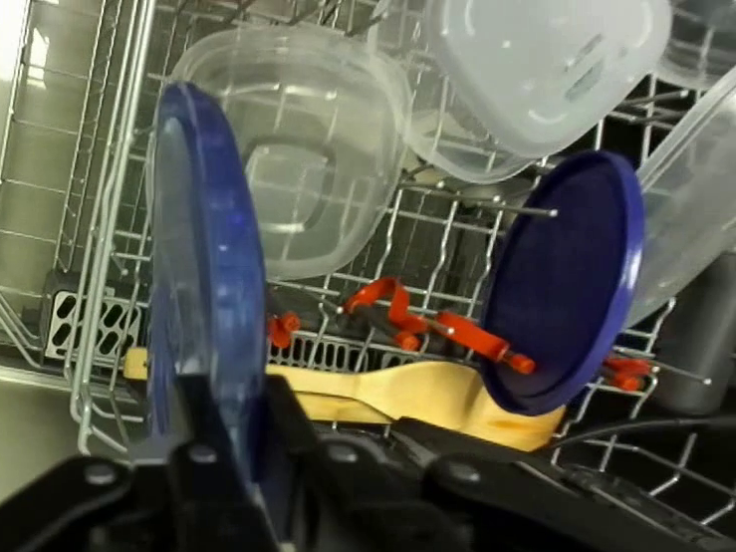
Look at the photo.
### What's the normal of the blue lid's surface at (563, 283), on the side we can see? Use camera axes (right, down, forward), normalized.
[-0.95, -0.22, -0.22]

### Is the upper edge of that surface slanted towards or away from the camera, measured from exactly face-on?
Away

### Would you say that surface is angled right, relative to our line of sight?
No

